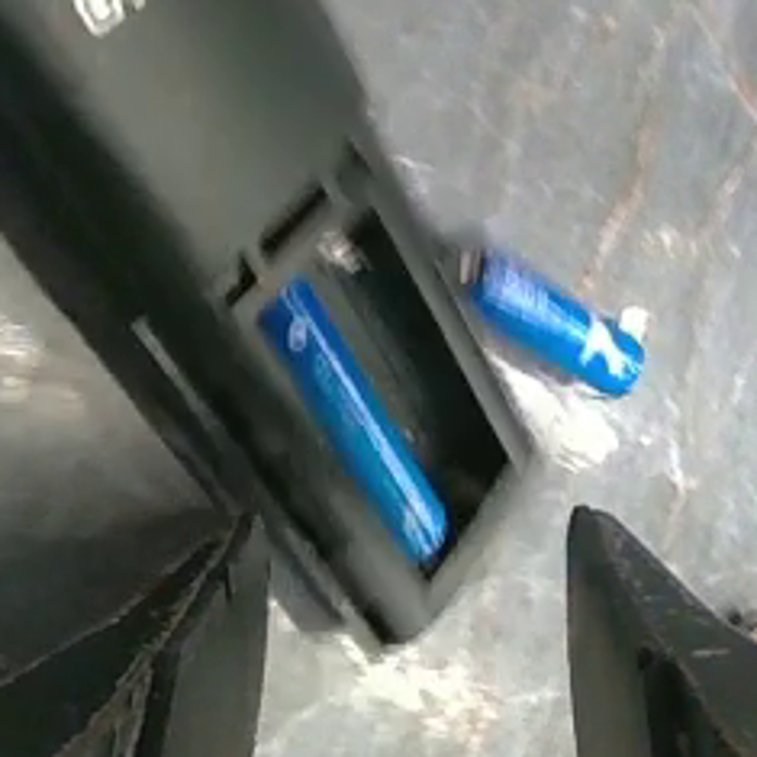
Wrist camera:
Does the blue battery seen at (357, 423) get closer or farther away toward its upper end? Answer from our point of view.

closer

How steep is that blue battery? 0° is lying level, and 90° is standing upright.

3 deg

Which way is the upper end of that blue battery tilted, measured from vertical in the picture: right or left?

left

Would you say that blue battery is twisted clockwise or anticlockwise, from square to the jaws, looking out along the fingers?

anticlockwise

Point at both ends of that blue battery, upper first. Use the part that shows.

(274, 293) and (439, 553)

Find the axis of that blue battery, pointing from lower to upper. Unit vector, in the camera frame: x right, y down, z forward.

[-0.45, -0.74, -0.50]

